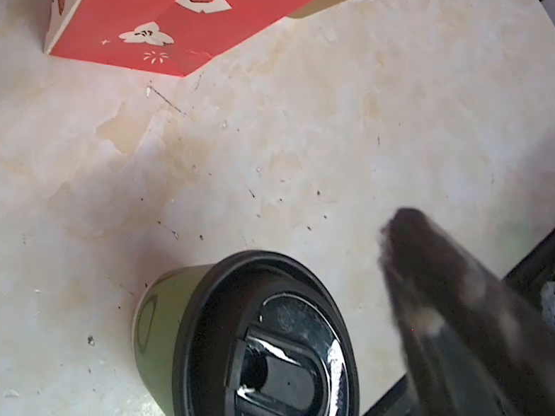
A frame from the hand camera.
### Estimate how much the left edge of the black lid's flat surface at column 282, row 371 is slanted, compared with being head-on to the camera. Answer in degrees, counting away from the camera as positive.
-37

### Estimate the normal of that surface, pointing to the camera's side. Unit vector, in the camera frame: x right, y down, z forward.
x=0.60, y=-0.14, z=-0.79

